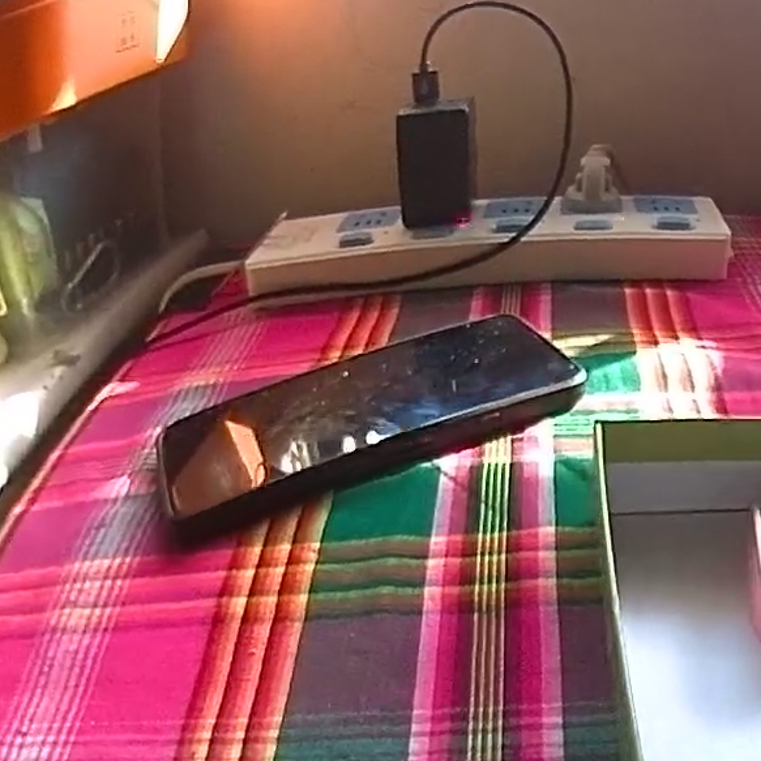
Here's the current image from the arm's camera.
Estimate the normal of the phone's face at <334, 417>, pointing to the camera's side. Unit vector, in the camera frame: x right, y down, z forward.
x=-0.15, y=-0.86, z=-0.48
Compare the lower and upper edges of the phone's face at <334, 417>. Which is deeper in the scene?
upper
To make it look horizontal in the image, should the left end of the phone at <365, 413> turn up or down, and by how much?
turn it 18 degrees up
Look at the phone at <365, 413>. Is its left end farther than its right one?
no
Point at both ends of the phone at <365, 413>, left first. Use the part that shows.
<159, 492> and <579, 352>
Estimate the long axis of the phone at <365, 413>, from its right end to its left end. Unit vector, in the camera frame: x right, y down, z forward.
x=-0.95, y=0.27, z=-0.18
